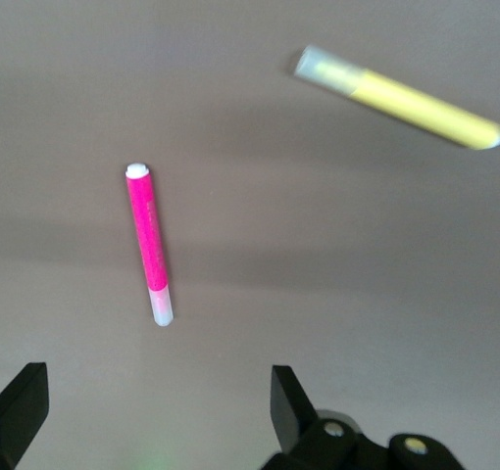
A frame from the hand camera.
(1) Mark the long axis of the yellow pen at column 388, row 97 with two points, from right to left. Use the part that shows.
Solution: column 499, row 144 and column 291, row 55
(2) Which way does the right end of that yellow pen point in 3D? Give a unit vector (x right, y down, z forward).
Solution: (0.91, 0.35, 0.24)
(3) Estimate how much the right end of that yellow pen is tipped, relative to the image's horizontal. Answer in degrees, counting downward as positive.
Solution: 23
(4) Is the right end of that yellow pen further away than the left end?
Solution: yes
